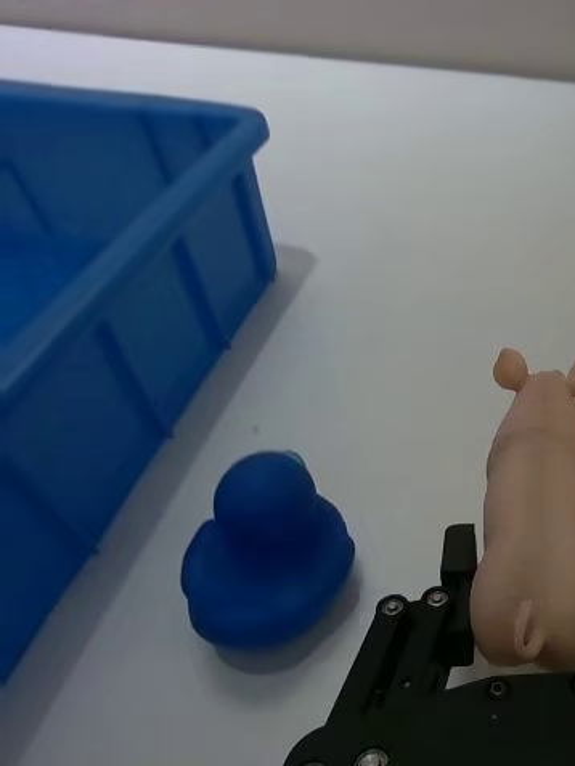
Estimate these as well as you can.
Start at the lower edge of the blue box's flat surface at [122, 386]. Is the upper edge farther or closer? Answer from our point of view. Closer.
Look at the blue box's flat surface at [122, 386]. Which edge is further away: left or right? The right edge.
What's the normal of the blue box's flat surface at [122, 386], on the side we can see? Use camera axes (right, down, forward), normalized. x=0.92, y=0.16, z=-0.35
